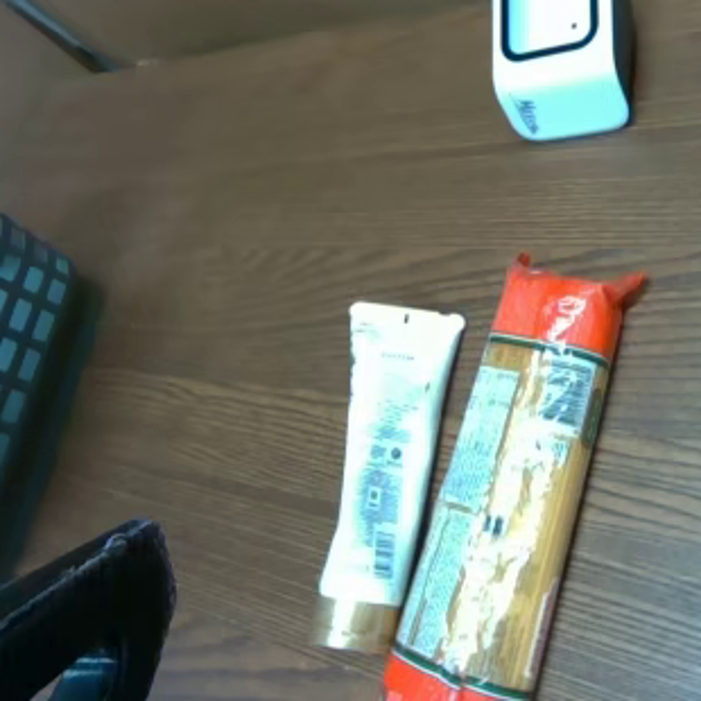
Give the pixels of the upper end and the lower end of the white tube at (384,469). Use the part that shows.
(408,308) and (357,650)
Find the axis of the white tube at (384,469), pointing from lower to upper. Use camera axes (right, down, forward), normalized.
(0.16, -0.93, 0.32)
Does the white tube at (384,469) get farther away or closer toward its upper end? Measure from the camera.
Farther away
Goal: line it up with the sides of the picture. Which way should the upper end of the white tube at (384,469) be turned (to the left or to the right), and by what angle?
Turn it to the left by 8 degrees
